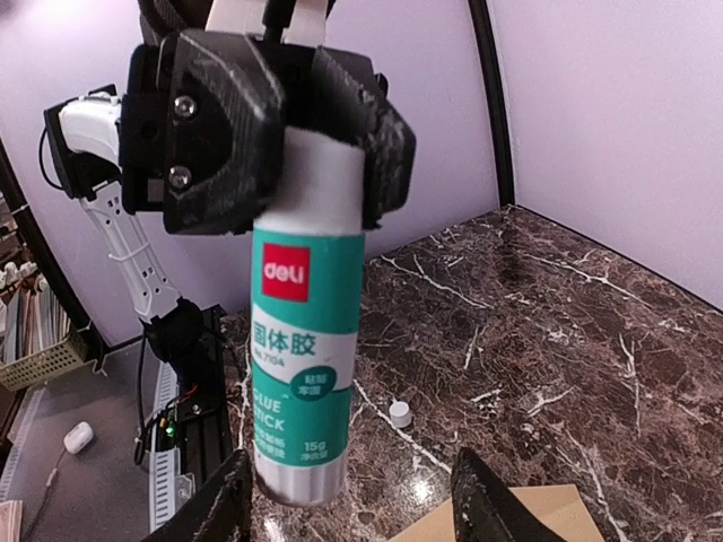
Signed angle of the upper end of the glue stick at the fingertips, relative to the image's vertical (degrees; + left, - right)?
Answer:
-3
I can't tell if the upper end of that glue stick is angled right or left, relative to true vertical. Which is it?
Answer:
Right
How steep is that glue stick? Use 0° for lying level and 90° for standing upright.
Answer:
64°
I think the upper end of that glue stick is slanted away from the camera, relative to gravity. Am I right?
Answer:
Yep
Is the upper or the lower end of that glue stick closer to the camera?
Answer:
Upper
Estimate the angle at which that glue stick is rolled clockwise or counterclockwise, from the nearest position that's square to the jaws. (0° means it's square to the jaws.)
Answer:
Clockwise by 6°
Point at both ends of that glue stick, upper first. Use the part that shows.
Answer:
<321, 130> and <299, 505>
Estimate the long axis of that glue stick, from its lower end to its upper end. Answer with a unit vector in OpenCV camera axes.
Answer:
(0.09, -0.98, -0.19)
